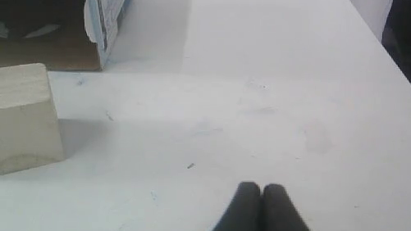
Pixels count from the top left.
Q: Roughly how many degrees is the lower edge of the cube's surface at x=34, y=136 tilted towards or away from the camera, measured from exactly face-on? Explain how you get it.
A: Normal (right, down, forward): (0.35, 0.56, -0.75)
Result: 37° away.
